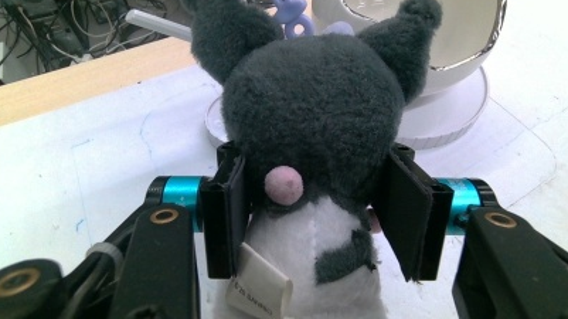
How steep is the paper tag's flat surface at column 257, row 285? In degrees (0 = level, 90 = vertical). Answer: 45°.
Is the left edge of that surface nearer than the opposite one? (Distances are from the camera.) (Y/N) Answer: N
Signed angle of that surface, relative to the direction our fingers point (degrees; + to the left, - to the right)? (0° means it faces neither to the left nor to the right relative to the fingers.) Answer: 30
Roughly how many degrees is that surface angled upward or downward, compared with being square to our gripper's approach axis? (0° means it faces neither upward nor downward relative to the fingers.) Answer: 17° up.
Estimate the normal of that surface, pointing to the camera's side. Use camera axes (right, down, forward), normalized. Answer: (-0.48, 0.04, -0.87)
